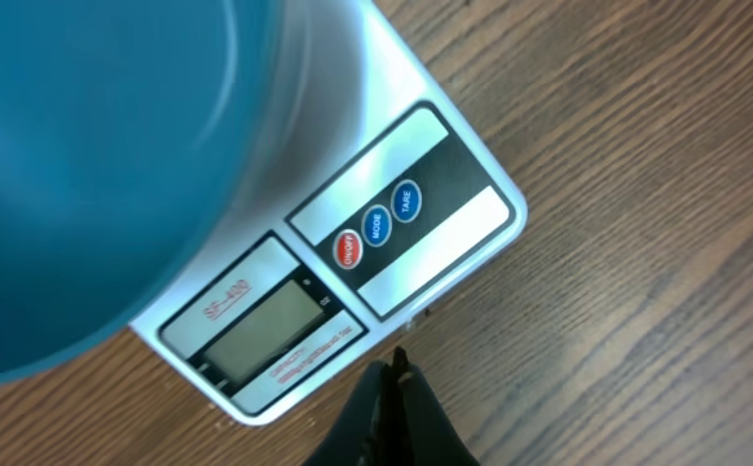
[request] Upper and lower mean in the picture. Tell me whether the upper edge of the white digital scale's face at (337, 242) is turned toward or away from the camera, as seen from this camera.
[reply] Toward the camera.
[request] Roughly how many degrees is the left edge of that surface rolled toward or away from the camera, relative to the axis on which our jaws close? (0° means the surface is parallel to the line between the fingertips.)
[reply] 0 degrees.
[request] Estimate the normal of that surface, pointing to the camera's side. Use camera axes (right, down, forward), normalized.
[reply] (-0.05, 0.26, -0.96)
